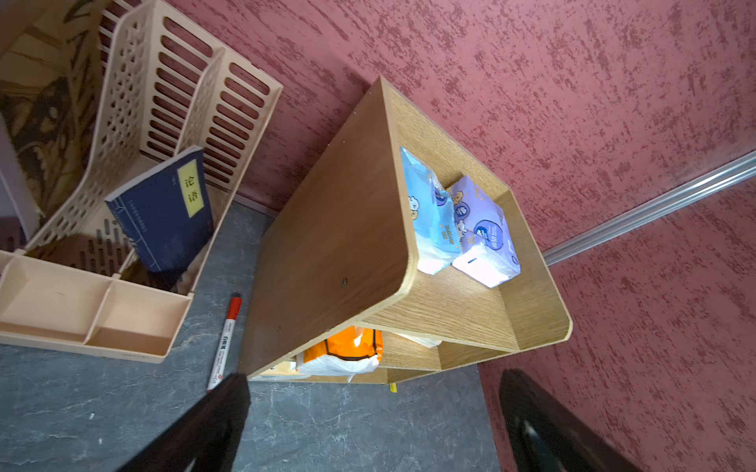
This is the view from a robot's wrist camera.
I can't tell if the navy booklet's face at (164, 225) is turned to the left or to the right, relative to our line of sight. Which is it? To the right.
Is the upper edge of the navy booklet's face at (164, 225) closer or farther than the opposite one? Closer.
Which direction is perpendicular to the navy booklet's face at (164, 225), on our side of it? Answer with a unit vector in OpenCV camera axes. x=0.94, y=0.33, z=0.05
